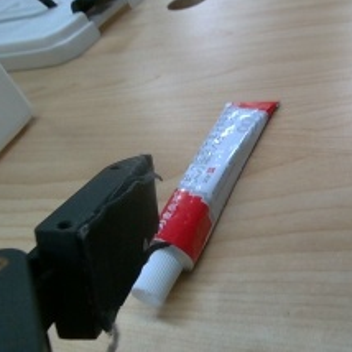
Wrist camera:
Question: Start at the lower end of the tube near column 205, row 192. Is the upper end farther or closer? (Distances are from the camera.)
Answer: farther

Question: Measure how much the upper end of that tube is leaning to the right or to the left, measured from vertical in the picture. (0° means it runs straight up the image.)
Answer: 27 degrees to the right

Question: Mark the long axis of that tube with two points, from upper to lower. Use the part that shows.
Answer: column 257, row 91 and column 147, row 303

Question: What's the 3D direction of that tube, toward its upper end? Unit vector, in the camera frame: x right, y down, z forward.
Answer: (0.42, -0.70, 0.58)

